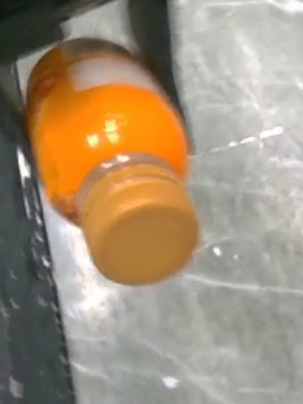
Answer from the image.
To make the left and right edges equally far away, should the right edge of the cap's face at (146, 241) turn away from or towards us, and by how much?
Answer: turn it towards us by 22 degrees
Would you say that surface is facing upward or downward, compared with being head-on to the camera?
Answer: down
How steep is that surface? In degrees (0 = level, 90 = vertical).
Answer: 56 degrees
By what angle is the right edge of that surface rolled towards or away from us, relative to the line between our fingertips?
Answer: away by 19 degrees
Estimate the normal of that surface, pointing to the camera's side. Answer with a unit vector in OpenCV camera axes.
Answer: (0.31, 0.51, -0.80)
